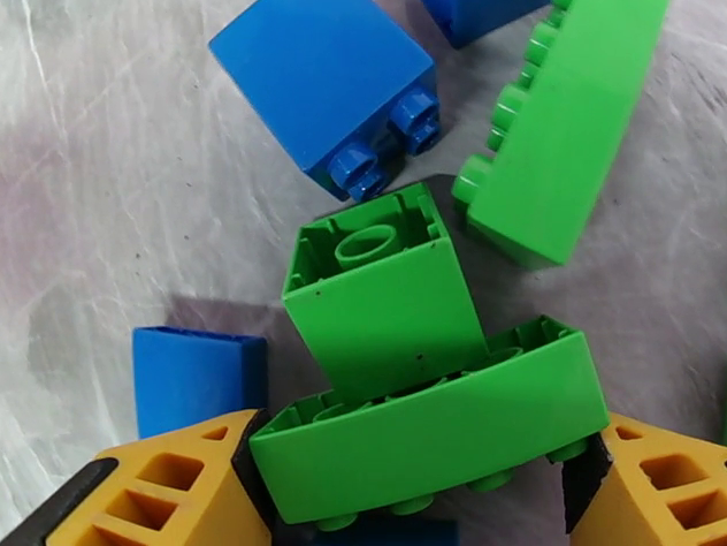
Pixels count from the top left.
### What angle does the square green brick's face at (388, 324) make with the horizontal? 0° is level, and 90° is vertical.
20°

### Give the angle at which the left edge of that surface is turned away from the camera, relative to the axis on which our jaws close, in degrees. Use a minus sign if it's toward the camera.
-2

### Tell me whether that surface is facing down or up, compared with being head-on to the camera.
down

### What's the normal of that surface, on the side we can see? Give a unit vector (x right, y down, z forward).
[-0.07, 0.30, -0.95]

